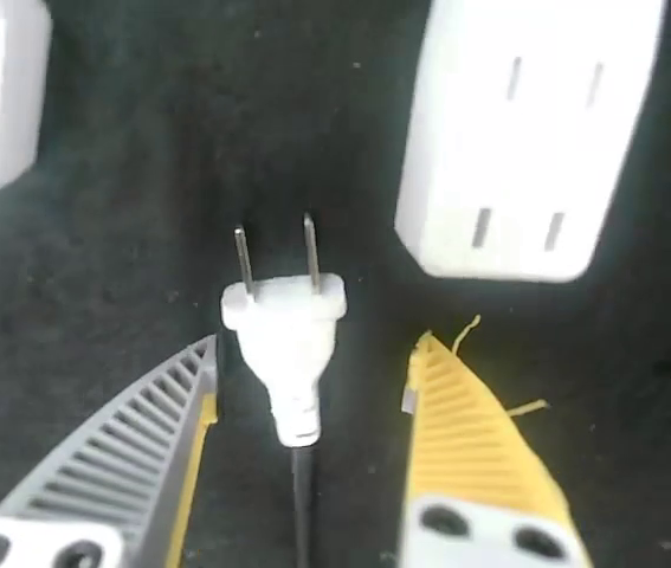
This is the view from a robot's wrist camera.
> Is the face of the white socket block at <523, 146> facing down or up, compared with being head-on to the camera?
Down
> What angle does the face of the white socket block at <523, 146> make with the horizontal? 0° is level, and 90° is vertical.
4°
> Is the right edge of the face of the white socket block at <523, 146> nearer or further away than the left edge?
Further away
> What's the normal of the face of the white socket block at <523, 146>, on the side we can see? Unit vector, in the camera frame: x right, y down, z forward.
[0.07, 0.44, -0.90]
